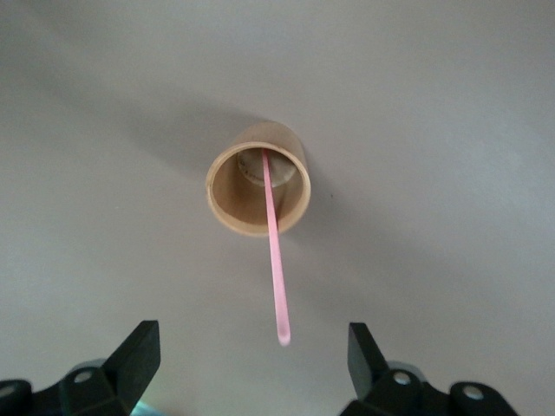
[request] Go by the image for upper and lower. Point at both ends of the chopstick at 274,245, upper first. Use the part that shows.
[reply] 264,149 and 285,346
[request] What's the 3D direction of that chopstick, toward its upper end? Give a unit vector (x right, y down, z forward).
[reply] (-0.10, -0.78, 0.62)
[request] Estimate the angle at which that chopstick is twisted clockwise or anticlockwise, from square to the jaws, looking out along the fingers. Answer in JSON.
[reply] {"direction": "anticlockwise", "degrees": 7}
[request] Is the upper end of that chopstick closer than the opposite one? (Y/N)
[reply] N
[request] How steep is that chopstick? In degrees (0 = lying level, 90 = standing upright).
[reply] 58 degrees
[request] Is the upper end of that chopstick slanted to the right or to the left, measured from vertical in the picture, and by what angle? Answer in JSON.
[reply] {"direction": "left", "degrees": 6}
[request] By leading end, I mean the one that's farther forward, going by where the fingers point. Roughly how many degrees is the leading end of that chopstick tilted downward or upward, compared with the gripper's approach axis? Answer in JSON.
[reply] {"direction": "up", "degrees": 45}
